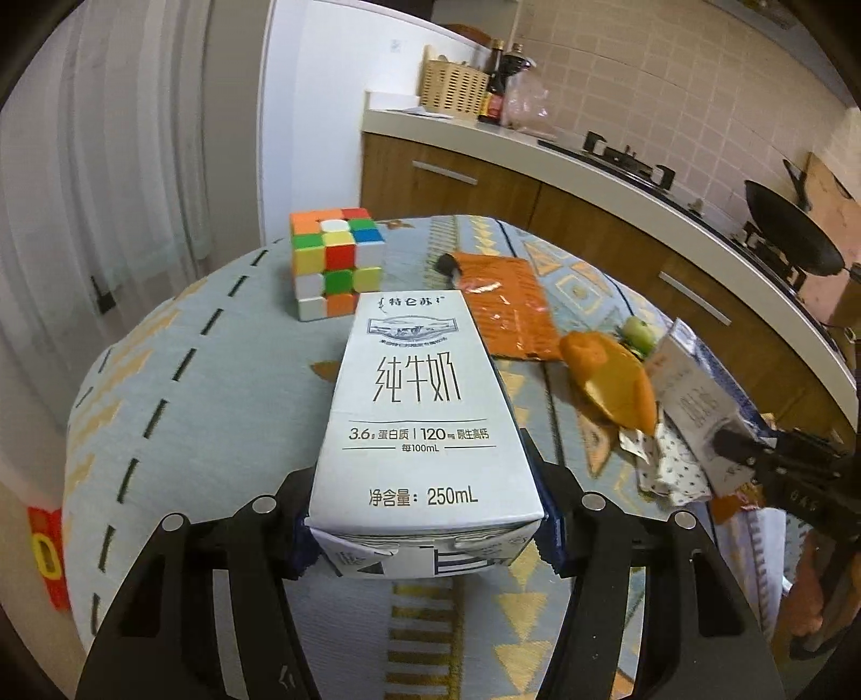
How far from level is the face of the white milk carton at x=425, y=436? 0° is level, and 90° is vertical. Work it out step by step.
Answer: Normal (right, down, forward): (0.01, -0.82, -0.58)
Up: (0.19, -0.68, -0.71)
Result: 15 degrees
